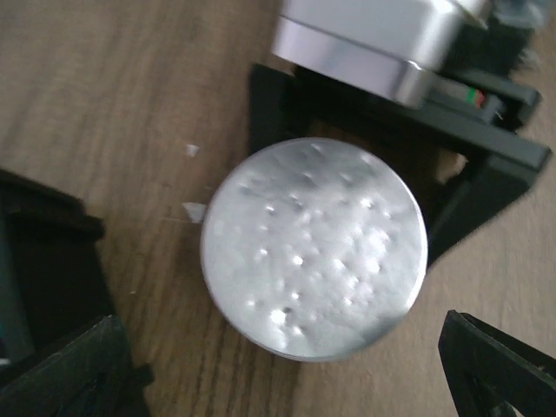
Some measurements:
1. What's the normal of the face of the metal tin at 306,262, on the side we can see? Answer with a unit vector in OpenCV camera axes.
x=-0.14, y=-0.33, z=-0.93
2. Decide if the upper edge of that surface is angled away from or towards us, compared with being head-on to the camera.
away from us
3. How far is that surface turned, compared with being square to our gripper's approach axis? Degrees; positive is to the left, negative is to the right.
9
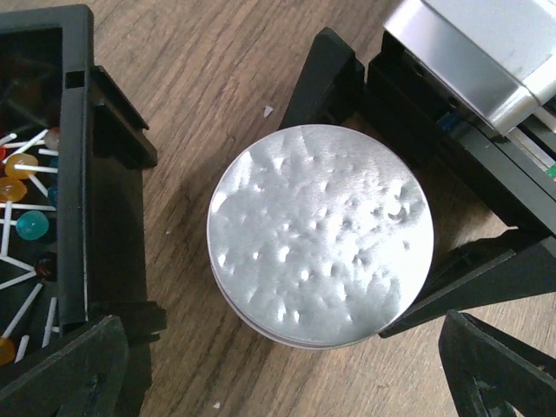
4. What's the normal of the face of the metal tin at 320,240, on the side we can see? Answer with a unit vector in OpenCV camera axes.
x=0.03, y=-0.32, z=-0.95
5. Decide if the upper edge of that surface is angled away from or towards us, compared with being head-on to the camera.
away from us
